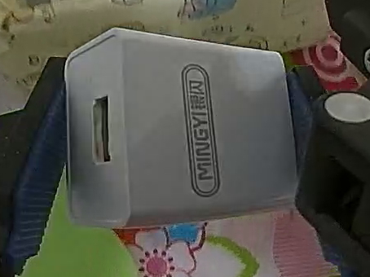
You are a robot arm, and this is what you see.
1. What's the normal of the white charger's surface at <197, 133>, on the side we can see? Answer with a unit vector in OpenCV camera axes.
[0.36, -0.12, -0.93]
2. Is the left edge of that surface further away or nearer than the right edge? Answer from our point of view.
Nearer
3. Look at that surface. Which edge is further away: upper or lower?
Upper
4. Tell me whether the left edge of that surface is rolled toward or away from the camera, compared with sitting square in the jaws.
Toward
